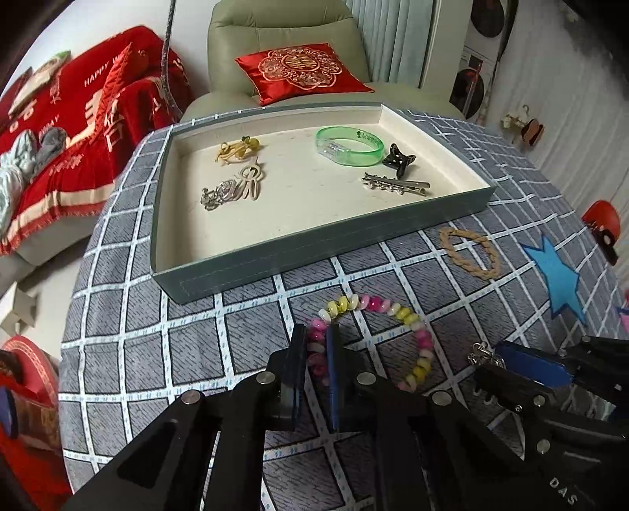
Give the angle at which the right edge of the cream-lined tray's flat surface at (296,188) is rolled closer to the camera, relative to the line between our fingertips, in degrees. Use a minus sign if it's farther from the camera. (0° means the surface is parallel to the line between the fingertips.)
-2

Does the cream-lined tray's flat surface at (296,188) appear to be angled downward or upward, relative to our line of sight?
upward

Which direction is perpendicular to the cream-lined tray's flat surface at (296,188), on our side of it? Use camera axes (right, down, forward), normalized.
[0.05, -0.61, -0.79]

